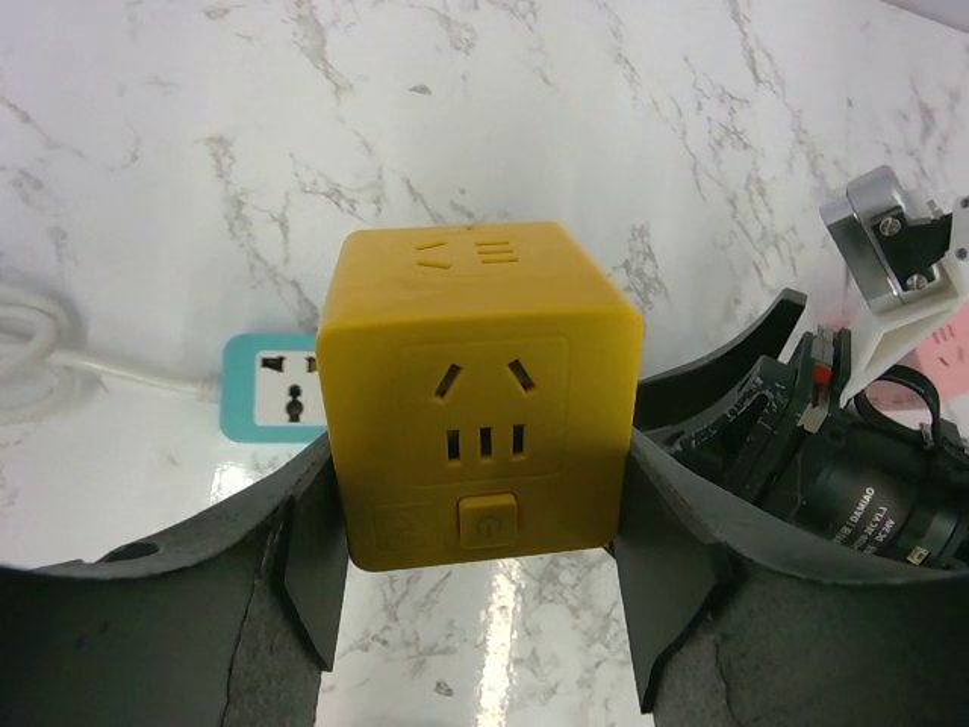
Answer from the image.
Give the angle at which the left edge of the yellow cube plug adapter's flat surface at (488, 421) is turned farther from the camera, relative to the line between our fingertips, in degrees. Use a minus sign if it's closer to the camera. -8
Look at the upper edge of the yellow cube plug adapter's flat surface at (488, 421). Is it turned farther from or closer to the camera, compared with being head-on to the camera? closer
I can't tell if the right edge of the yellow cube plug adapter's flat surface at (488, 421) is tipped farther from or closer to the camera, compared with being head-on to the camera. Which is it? farther
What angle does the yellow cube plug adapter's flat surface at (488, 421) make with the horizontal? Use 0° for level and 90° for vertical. 32 deg
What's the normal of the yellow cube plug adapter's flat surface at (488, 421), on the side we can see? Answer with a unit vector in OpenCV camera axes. [0.12, 0.41, -0.91]
